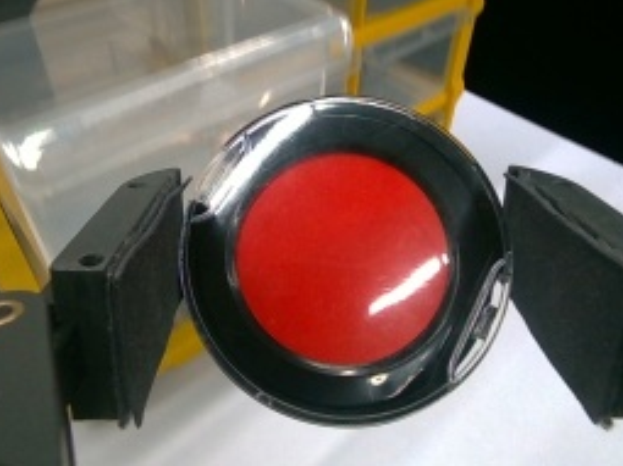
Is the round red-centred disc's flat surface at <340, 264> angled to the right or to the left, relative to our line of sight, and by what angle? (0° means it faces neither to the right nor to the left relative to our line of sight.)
to the right by 6 degrees
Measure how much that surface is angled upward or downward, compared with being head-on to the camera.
upward by 10 degrees
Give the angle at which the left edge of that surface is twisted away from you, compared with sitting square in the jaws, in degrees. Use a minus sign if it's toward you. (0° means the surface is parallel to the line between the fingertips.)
0
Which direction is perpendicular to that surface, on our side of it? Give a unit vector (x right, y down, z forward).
[0.05, -0.23, -0.97]
